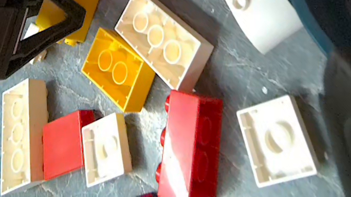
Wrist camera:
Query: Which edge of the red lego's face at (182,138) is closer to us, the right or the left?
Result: Right.
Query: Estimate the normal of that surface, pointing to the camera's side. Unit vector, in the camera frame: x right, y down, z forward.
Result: x=-0.50, y=-0.02, z=-0.86
